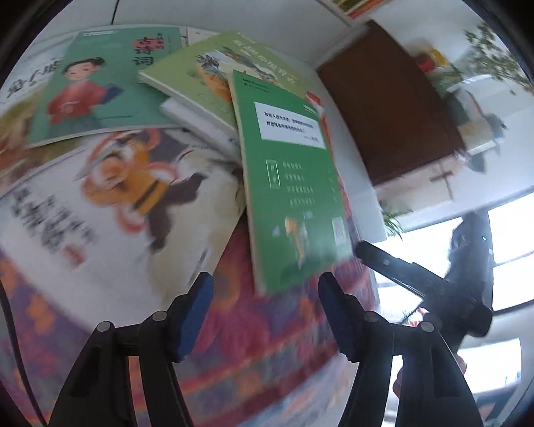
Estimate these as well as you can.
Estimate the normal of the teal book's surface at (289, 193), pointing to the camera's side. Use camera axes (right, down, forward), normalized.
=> x=0.61, y=-0.17, z=-0.78
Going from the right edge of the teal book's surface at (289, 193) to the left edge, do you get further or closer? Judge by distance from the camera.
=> Closer
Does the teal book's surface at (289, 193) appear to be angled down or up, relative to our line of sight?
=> Up
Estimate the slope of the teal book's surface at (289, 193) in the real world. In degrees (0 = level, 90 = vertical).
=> 3 degrees
